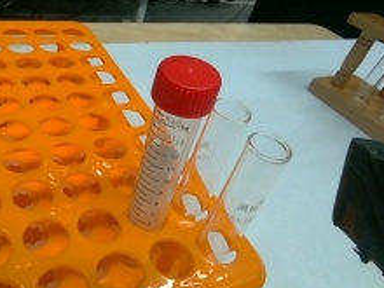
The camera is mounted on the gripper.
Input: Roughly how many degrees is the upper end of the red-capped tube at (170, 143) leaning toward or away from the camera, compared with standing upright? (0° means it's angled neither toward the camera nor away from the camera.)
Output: 4° toward
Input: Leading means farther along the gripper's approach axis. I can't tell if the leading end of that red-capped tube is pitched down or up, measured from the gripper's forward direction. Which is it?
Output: down
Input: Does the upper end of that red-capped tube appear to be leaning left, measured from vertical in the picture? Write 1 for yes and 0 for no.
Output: 0
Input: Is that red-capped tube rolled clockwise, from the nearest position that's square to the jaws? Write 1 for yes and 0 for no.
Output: 1
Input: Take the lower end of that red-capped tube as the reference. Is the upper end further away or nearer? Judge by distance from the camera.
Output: nearer
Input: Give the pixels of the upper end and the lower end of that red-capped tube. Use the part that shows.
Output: (198, 58) and (143, 227)
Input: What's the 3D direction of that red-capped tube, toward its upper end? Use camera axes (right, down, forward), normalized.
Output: x=0.27, y=-0.72, z=-0.64
